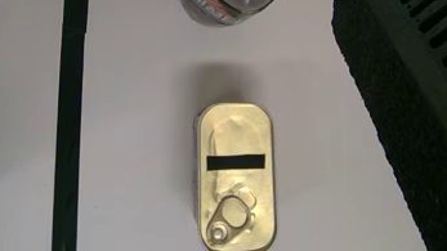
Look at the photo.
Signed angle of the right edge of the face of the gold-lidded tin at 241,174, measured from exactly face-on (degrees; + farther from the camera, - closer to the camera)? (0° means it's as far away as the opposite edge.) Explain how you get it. Normal (right, down, forward): (0.15, 0.05, -0.99)
Result: 10
